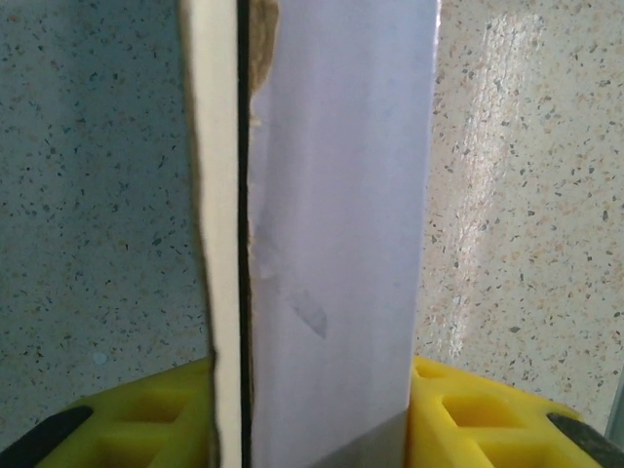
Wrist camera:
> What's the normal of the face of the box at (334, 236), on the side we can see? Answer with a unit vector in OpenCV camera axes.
x=0.14, y=0.16, z=-0.98
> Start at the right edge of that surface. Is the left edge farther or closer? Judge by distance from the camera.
Closer
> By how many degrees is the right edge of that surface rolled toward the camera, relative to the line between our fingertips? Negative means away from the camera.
-9
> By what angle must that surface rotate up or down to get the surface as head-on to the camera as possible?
Turn it 10 degrees up
